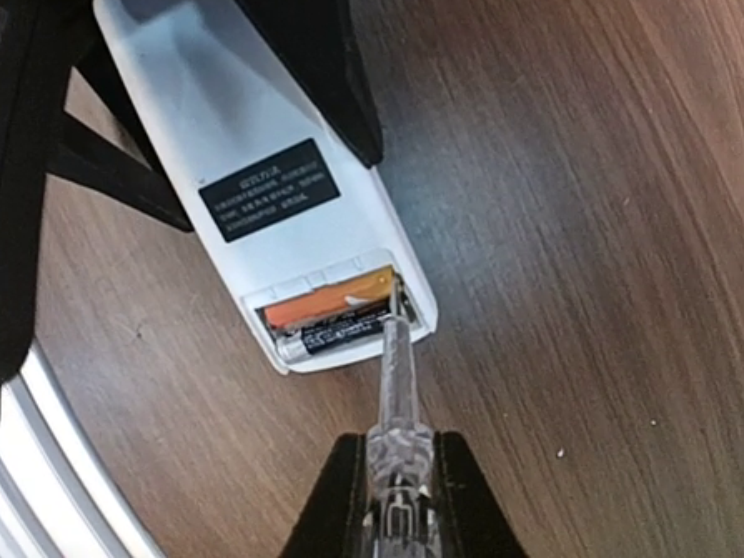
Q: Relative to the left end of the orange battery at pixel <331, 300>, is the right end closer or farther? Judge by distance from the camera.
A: closer
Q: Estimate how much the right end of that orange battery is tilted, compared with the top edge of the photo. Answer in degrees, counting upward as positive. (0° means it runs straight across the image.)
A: 17
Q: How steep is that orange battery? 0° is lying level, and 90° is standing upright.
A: 18°
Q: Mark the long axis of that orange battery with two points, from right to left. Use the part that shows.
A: <397, 279> and <266, 319>
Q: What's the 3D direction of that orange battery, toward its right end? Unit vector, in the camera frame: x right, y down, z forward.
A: (0.92, -0.30, -0.26)
